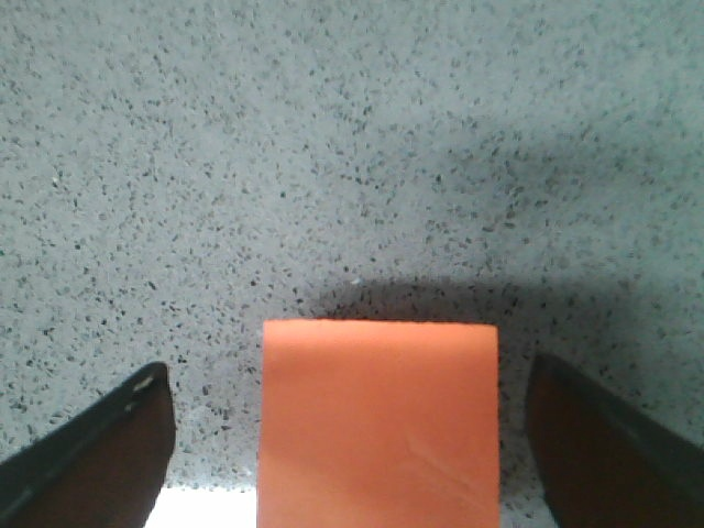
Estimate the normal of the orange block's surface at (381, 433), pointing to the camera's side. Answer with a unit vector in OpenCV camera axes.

x=-0.05, y=-0.19, z=-0.98

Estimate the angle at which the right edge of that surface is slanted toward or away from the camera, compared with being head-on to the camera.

0°

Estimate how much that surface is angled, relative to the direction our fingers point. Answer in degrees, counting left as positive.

2

